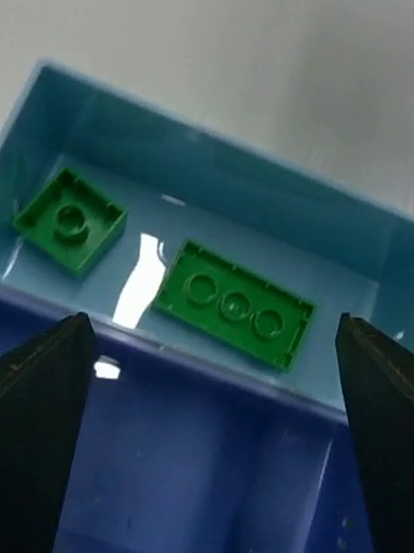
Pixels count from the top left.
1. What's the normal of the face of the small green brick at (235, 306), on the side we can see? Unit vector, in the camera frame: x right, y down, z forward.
[0.14, -0.16, -0.98]
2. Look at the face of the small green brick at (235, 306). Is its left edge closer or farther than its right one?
closer
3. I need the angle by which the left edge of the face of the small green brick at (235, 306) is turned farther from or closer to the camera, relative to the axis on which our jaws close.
closer by 11°
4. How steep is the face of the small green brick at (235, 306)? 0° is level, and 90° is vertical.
3°
